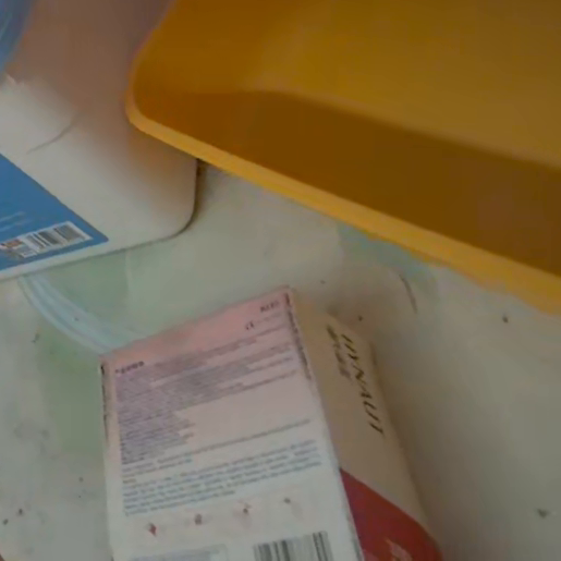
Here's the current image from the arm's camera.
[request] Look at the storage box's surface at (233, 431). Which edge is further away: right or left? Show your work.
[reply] Normal (right, down, forward): [-0.57, -0.46, -0.68]
Result: Left.
